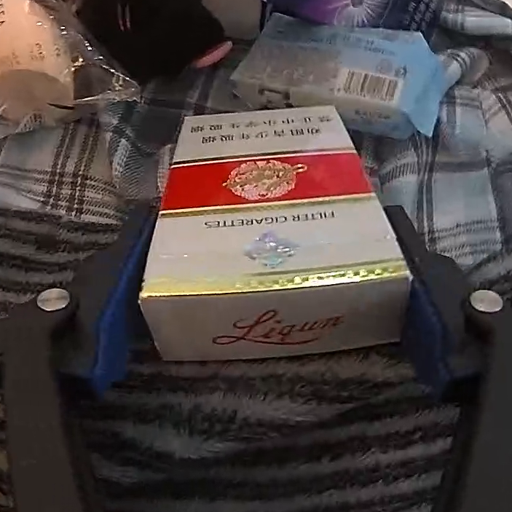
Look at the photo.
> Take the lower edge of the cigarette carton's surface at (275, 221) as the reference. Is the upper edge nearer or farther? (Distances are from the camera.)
Farther
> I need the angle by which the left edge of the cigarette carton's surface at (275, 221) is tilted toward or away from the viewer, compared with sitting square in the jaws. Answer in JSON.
{"direction": "away", "degrees": 4}
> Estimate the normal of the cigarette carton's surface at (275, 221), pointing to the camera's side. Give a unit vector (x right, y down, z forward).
(-0.07, -0.68, -0.73)
